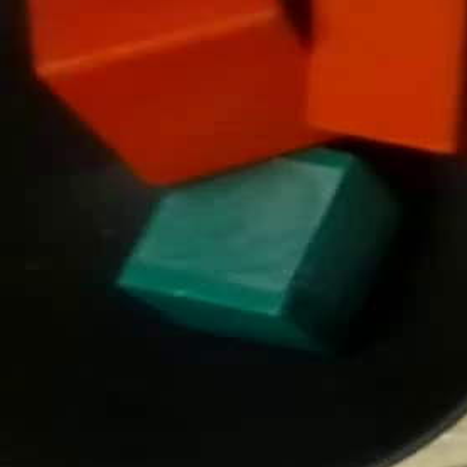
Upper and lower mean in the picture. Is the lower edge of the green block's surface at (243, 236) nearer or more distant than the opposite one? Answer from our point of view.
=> nearer
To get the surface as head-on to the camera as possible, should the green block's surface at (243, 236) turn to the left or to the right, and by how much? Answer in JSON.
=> {"turn": "right", "degrees": 27}
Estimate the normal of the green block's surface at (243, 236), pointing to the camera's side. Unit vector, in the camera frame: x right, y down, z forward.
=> (-0.43, -0.35, -0.83)
